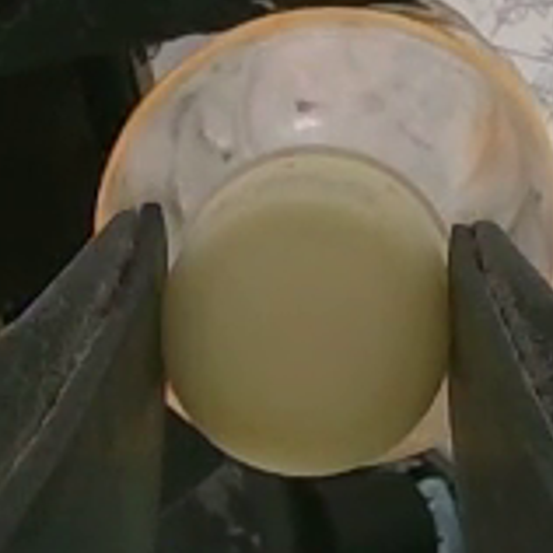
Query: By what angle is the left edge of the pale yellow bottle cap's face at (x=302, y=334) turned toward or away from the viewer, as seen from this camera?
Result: 0 degrees
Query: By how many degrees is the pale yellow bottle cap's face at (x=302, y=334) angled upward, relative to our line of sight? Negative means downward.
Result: -23
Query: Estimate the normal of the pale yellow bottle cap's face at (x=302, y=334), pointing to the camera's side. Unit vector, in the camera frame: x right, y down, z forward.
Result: x=-0.02, y=0.34, z=-0.94
